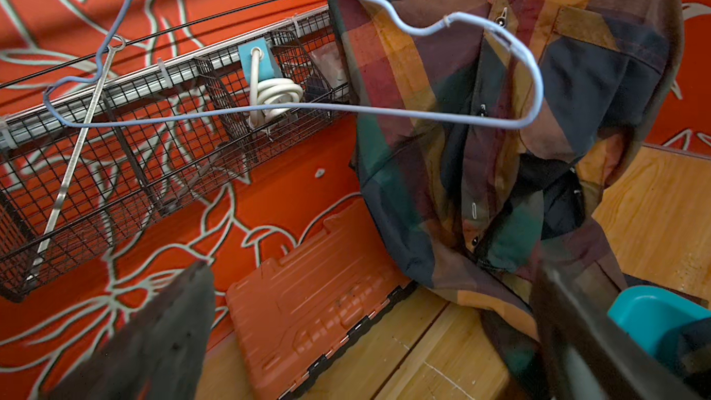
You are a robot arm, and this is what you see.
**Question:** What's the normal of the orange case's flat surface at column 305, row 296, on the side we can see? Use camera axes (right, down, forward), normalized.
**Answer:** x=-0.27, y=-0.78, z=-0.56

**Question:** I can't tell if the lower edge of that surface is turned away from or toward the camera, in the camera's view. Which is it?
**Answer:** toward

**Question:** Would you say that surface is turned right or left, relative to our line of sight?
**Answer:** left

